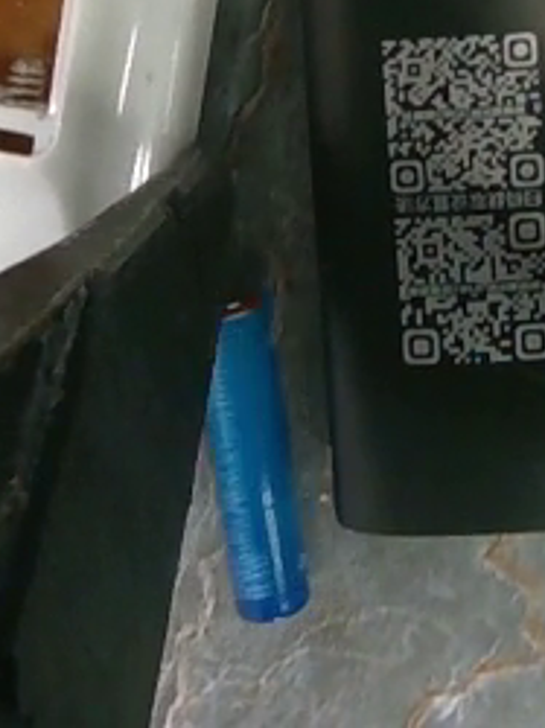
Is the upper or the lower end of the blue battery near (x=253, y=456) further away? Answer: the lower end
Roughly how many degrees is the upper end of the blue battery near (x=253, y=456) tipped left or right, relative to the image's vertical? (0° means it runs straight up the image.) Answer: left by 6 degrees
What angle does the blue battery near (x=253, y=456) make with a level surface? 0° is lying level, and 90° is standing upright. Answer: 3 degrees
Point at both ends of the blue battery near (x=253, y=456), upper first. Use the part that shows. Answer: (x=237, y=304) and (x=270, y=621)
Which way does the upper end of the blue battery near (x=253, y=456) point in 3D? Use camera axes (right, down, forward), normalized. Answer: x=-0.12, y=-0.95, z=-0.28
